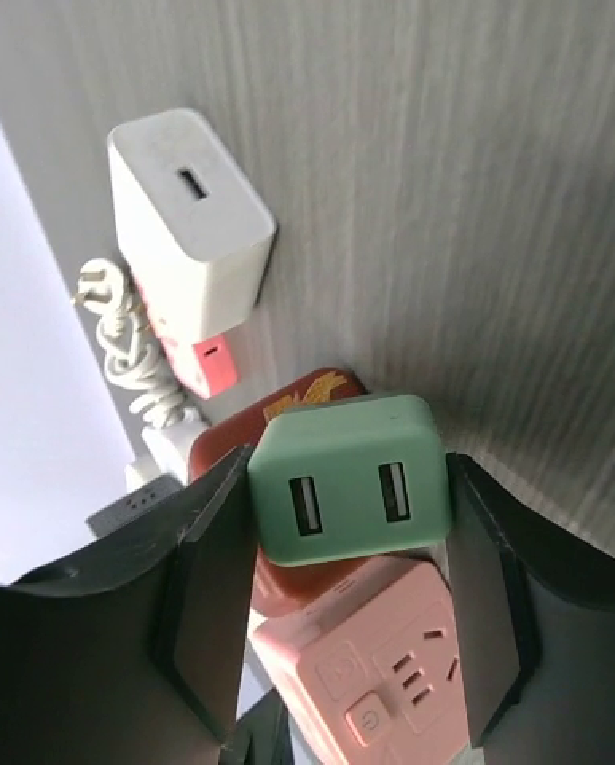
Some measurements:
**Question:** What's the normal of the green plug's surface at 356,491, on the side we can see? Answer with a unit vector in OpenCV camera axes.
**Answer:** x=-0.06, y=0.16, z=-0.98

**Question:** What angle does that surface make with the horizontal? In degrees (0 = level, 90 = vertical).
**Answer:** 61°

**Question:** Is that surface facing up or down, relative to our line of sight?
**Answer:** down

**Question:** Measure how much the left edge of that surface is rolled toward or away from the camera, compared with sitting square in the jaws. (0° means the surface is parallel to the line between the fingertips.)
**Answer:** 2° toward the camera

